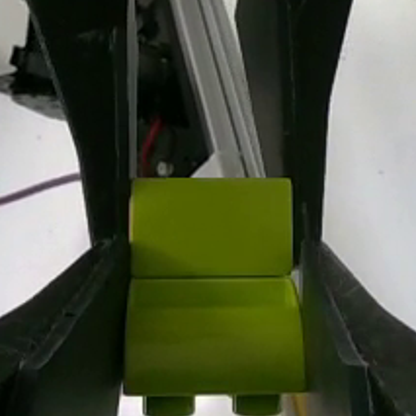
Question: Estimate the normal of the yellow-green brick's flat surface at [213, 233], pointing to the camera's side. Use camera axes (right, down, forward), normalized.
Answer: [0.02, -0.14, -0.99]

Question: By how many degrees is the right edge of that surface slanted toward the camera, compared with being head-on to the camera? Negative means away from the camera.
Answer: -2

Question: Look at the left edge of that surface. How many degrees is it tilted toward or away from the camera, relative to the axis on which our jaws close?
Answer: Toward the camera by 4°.

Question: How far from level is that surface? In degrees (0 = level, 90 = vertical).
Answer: 58°.

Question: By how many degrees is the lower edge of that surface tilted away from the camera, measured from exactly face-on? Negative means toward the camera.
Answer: -6

